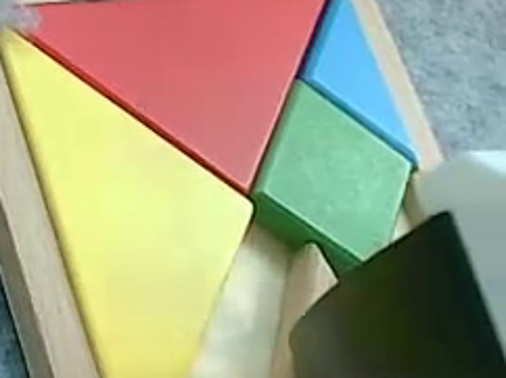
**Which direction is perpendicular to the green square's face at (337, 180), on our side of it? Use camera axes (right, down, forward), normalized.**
[0.61, -0.39, -0.69]

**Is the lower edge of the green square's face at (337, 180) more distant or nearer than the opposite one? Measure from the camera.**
Nearer.

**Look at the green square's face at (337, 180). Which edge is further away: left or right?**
Right.

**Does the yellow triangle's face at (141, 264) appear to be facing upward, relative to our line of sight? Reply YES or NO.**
YES

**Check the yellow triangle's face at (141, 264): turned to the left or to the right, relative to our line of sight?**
Right.

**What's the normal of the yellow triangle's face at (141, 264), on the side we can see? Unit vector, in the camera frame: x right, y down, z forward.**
[0.62, -0.32, -0.72]

